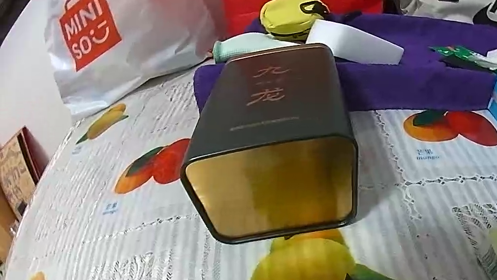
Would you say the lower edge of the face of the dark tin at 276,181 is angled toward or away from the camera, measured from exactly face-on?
away
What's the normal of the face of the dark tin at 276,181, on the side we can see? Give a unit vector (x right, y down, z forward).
(-0.07, 0.59, -0.80)
